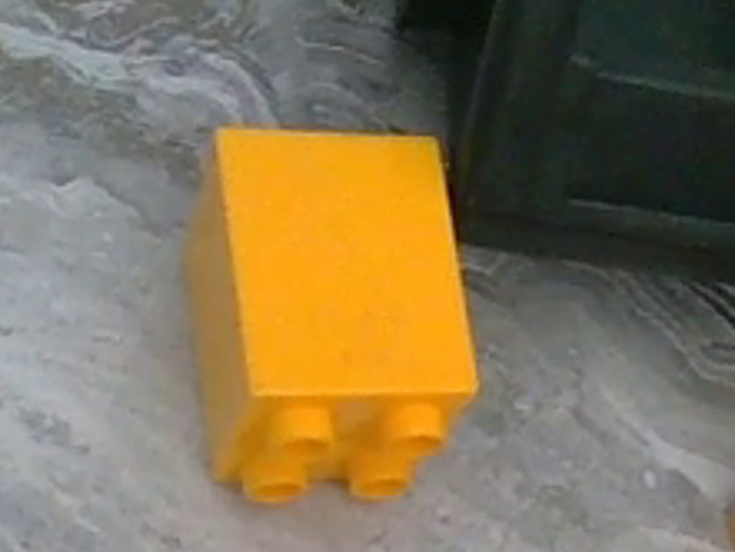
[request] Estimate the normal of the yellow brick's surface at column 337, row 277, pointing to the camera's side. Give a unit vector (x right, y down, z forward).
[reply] x=0.24, y=-0.47, z=-0.85
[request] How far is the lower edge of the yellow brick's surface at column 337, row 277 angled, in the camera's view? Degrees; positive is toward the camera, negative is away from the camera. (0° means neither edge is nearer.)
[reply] 29
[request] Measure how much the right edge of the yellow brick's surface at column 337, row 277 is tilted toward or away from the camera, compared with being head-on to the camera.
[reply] 14° away
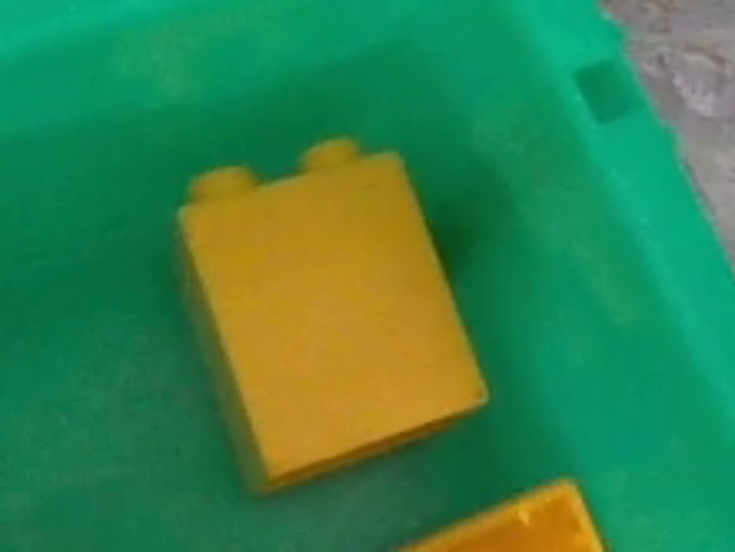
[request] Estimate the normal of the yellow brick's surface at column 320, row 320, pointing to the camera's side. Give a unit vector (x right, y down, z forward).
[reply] x=0.17, y=-0.24, z=-0.96
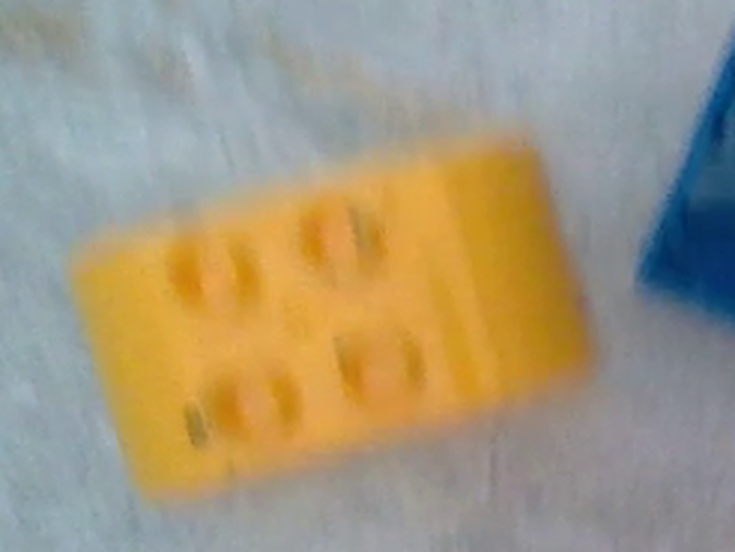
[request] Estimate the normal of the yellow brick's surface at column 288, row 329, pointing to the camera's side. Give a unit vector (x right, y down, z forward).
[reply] x=-0.26, y=-0.02, z=-0.96
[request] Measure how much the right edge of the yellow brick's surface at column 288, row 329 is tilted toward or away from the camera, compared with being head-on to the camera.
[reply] 19° toward
